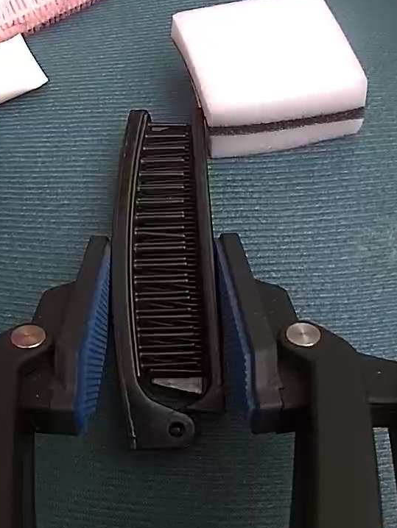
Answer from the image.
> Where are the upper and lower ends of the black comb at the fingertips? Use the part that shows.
(154, 109) and (178, 448)
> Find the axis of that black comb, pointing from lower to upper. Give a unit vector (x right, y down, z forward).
(-0.10, -0.92, 0.39)
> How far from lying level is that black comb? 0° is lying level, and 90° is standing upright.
1°
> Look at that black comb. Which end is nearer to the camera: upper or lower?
Lower
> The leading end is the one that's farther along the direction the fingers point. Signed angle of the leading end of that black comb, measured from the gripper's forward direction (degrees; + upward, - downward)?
35
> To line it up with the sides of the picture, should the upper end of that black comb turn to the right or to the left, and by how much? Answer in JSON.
{"turn": "right", "degrees": 4}
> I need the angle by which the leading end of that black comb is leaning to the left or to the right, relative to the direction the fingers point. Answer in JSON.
{"direction": "left", "degrees": 4}
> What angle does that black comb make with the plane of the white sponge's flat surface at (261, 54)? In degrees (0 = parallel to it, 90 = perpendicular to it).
6°
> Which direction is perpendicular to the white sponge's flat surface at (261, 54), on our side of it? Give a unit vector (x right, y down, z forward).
(-0.16, -0.27, -0.95)
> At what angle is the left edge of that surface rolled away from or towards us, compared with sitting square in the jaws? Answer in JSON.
{"direction": "away", "degrees": 14}
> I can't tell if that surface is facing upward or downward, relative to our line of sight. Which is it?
Up
